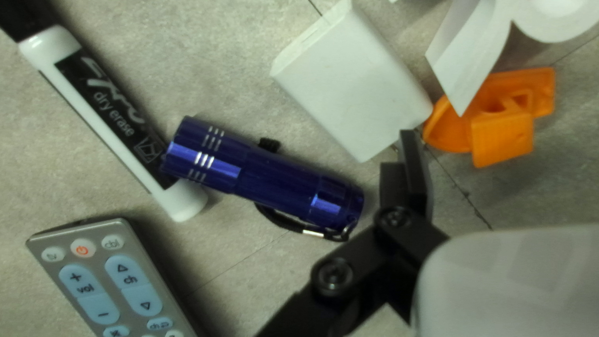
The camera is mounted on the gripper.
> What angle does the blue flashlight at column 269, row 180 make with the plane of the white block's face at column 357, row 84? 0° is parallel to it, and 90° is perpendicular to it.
1°
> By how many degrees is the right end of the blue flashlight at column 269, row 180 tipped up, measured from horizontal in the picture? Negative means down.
-21
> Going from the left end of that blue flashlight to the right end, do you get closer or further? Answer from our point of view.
further
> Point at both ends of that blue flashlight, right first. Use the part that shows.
column 360, row 216 and column 170, row 142
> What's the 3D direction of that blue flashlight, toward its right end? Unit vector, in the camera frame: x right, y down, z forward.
[0.89, 0.38, 0.25]
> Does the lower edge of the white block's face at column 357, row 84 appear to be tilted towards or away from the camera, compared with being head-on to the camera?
away from the camera
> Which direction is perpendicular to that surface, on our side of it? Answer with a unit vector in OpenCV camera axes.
[-0.05, 0.58, -0.81]
